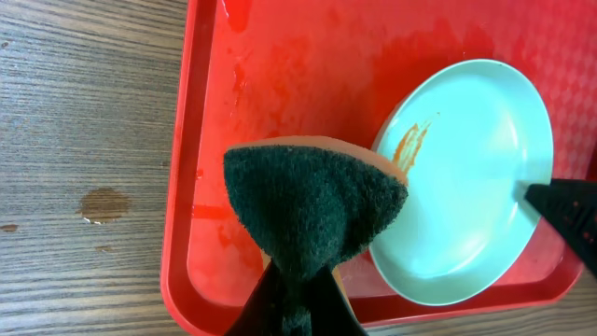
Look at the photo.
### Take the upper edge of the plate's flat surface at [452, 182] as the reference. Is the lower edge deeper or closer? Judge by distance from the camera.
deeper

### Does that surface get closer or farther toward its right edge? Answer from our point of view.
farther

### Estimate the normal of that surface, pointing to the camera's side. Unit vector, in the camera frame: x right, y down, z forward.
[0.30, 0.19, -0.93]

